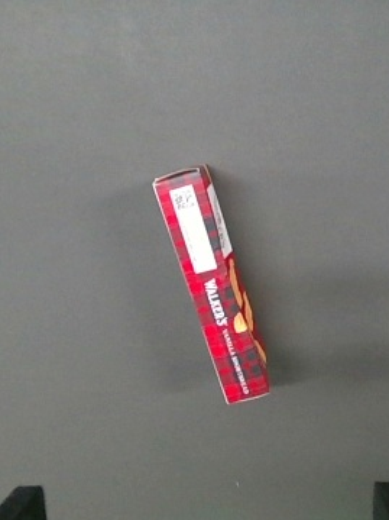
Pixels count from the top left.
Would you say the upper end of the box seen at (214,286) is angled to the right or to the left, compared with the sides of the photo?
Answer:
To the left
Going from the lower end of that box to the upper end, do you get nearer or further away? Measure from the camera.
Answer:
Nearer
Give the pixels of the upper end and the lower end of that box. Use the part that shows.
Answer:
(177,172) and (251,398)
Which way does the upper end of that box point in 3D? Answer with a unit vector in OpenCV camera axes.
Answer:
x=-0.31, y=-0.93, z=-0.18
